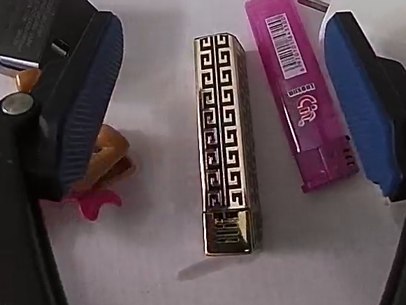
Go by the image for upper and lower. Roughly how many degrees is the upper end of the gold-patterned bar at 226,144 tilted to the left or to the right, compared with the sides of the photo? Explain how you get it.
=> Ends: upper 217,33; lower 236,254
Result: left by 5°
